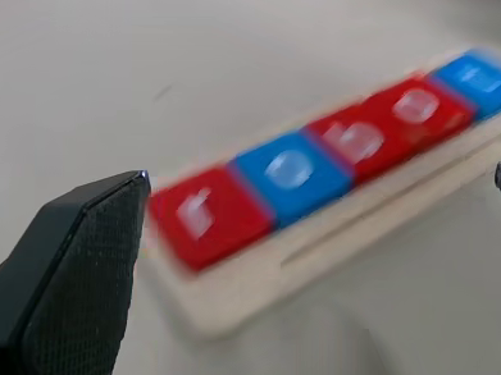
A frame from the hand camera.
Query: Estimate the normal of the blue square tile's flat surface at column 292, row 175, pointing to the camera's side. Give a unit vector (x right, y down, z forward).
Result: [0.02, -0.68, -0.74]
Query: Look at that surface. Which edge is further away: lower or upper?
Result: upper
